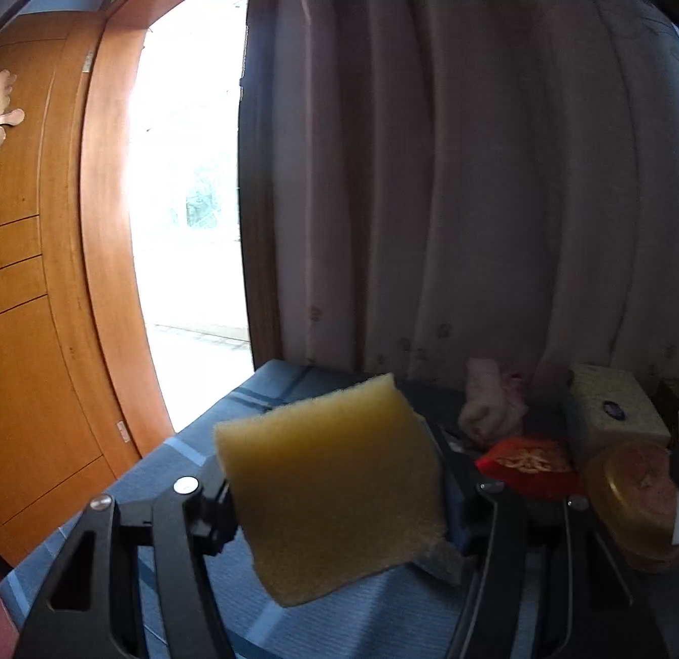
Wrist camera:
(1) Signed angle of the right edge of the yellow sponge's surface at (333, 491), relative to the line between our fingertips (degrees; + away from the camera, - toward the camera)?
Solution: 7
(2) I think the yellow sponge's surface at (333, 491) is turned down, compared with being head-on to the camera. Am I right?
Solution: nope
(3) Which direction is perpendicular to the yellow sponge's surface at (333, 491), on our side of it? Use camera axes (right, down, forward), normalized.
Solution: (0.13, -0.61, -0.78)
